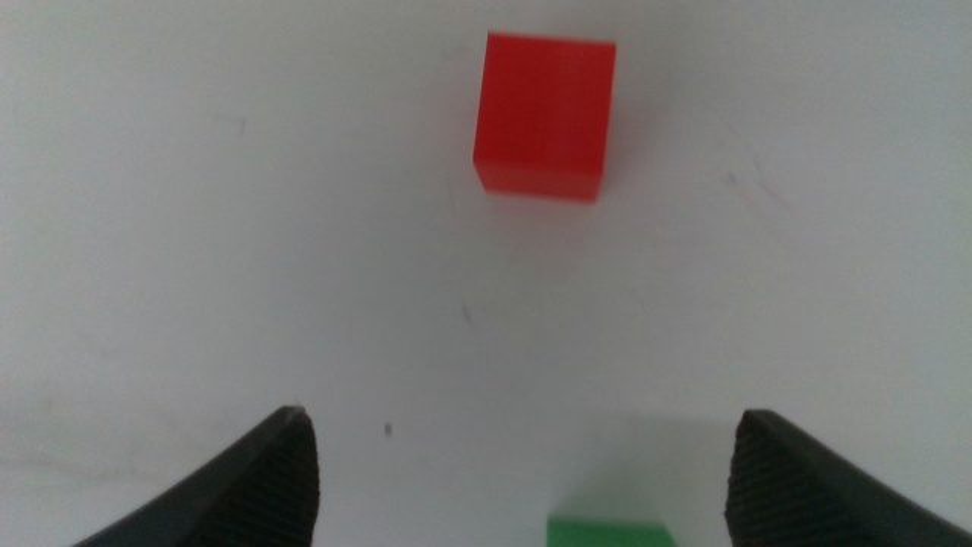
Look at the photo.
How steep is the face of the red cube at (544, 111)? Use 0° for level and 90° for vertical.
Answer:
11 deg
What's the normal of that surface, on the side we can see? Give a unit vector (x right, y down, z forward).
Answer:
(-0.07, 0.12, -0.99)
